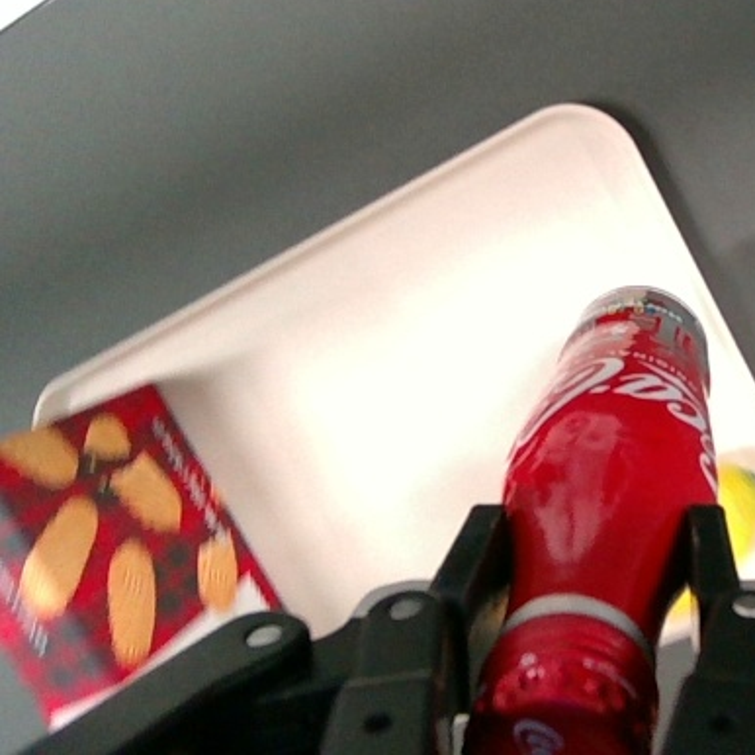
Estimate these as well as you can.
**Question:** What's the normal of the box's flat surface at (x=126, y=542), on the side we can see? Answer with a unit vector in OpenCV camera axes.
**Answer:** x=0.73, y=-0.40, z=-0.55

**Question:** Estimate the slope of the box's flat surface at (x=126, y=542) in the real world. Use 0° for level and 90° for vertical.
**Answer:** 86°.

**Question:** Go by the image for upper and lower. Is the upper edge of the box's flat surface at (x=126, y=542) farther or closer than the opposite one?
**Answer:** Farther.

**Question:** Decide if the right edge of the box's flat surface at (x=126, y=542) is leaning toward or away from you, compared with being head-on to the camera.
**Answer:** Away.

